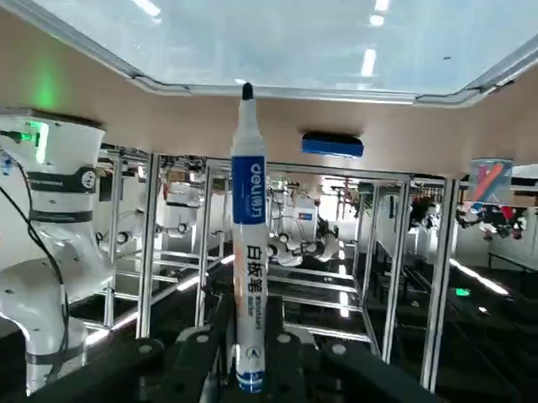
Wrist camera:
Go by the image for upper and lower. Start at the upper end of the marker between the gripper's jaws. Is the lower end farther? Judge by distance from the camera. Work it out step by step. Ends: lower (253, 392); upper (247, 83)
Axis, upper to lower (right, down, forward): [0.01, 0.99, 0.11]
Result: Yes
